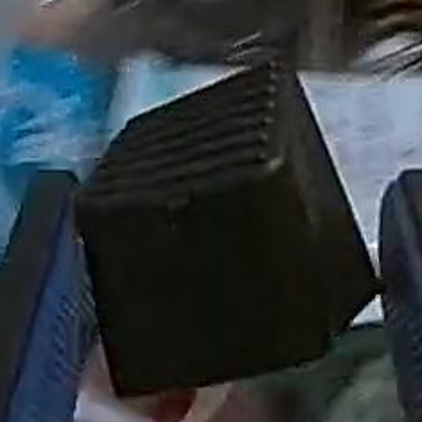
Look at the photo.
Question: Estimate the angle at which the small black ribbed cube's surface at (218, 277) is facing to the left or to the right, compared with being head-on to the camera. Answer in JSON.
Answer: {"direction": "left", "degrees": 4}

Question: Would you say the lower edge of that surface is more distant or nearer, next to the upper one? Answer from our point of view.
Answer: More distant.

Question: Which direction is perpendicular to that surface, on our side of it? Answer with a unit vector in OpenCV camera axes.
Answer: x=-0.07, y=0.35, z=-0.93

